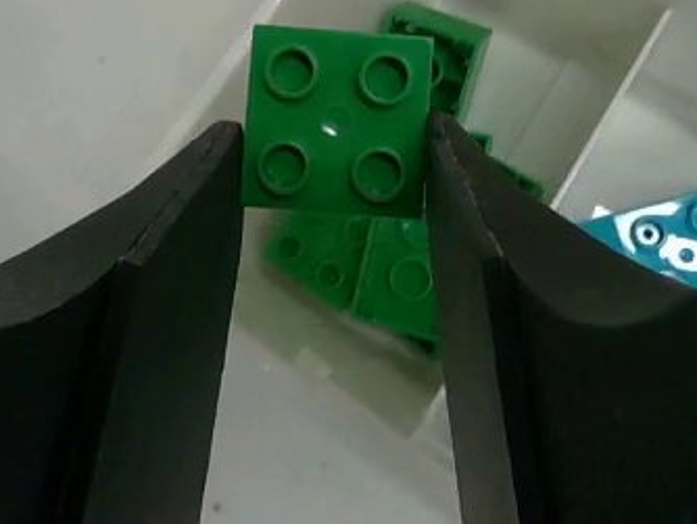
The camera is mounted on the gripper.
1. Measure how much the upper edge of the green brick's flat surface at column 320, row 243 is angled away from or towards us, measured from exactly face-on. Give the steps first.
Normal (right, down, forward): (-0.23, -0.10, -0.97)
Result: 7 degrees away
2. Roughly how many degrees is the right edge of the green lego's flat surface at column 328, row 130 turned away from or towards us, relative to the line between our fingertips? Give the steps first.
Normal (right, down, forward): (-0.03, 0.16, -0.99)
Line between the fingertips: (1.00, -0.01, -0.03)
Result: 0 degrees
